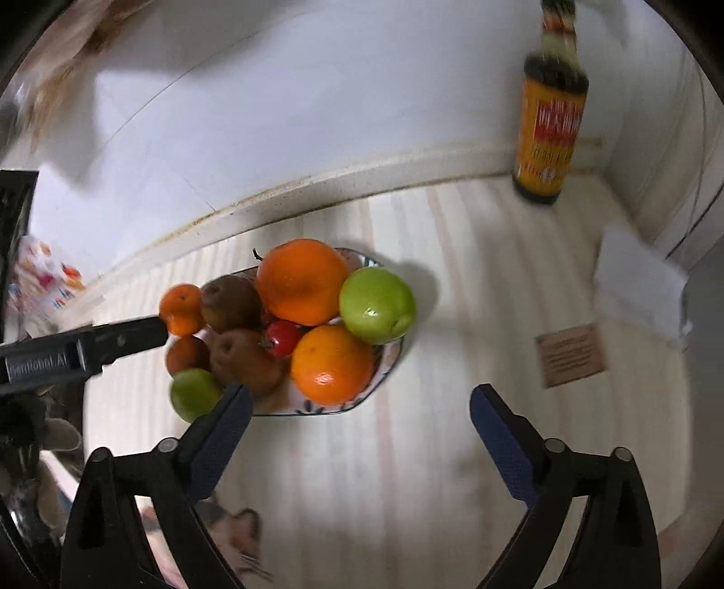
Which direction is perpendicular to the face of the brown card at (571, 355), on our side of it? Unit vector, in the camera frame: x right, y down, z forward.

(-0.24, -0.42, -0.88)

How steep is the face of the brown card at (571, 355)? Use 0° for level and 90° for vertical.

0°.

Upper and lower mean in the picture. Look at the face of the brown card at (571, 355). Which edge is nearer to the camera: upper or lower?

Lower.

